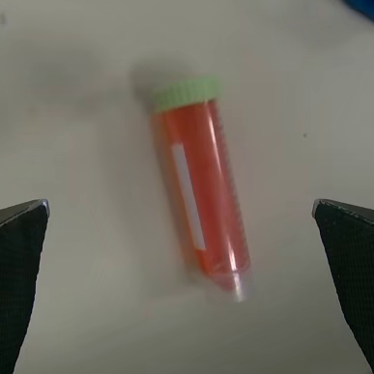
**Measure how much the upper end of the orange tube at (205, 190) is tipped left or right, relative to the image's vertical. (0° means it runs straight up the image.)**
13 degrees left

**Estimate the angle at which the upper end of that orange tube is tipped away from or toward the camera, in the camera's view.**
8 degrees toward

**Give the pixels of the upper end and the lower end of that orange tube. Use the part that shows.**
(180, 82) and (230, 302)

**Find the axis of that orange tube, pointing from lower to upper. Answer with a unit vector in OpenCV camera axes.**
[-0.23, -0.97, -0.10]

